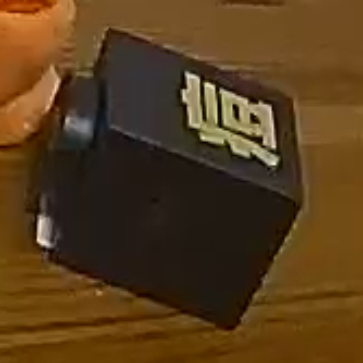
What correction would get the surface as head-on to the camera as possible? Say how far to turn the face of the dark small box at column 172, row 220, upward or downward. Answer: Turn it 37 deg up.
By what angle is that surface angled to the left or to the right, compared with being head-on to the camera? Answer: 0 deg.
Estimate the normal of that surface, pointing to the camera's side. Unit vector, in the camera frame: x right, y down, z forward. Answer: [0.00, 0.58, -0.81]
